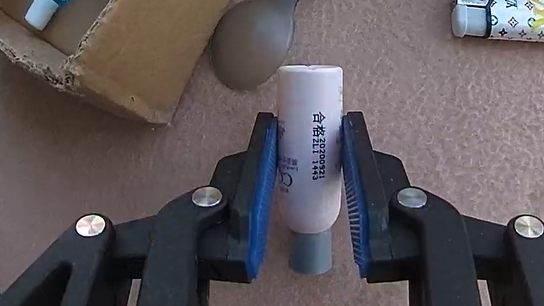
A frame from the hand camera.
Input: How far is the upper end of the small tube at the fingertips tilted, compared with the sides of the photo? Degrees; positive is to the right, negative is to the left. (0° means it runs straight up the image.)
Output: 0
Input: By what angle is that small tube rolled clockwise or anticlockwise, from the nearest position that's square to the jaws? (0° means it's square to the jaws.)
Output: Anticlockwise by 1°.
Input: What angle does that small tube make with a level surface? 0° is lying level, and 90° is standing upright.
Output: 27°.
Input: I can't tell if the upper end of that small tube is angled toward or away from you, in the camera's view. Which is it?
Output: Toward.
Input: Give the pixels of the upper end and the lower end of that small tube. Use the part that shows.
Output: (x=309, y=65) and (x=311, y=274)
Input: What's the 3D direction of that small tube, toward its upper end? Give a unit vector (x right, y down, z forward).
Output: x=-0.03, y=-0.93, z=-0.36
